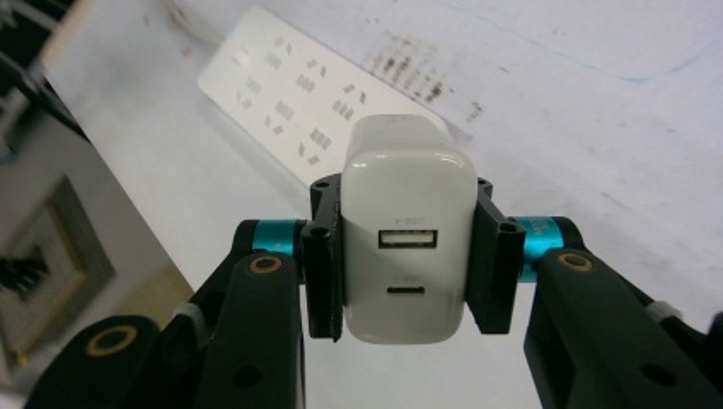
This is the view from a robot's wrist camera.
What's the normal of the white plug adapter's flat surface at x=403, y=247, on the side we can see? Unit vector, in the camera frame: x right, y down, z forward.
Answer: (-0.01, 0.31, -0.95)
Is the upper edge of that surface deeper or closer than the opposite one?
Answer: closer
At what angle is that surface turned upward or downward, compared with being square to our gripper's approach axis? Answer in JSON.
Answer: {"direction": "none", "degrees": 0}
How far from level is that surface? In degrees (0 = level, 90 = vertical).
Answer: 39°
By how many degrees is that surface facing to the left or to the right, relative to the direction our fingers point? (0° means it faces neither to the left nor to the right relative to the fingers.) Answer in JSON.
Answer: {"direction": "left", "degrees": 1}
